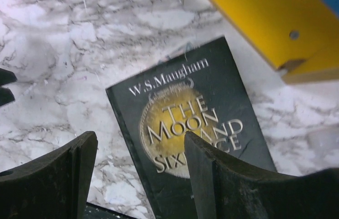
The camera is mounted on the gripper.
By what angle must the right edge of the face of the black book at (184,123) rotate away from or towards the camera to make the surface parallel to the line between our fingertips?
turn it away from the camera by 14 degrees

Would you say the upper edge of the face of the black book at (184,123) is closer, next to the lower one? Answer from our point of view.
yes

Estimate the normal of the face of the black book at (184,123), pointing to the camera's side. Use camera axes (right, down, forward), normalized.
[-0.14, 0.09, -0.99]

